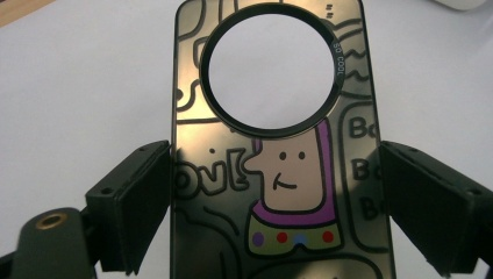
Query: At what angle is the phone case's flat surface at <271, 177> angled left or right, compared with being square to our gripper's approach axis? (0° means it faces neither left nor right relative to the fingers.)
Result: 5° left
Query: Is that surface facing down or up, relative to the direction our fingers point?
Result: up
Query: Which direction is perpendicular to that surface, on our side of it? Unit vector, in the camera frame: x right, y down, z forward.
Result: x=-0.08, y=-0.15, z=-0.99
